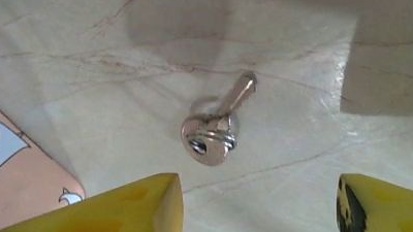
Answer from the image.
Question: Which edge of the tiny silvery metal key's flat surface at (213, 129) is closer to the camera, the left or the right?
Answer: Right

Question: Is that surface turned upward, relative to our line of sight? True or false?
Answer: False

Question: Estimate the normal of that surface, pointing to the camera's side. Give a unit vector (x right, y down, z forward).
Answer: (-0.36, 0.53, -0.77)

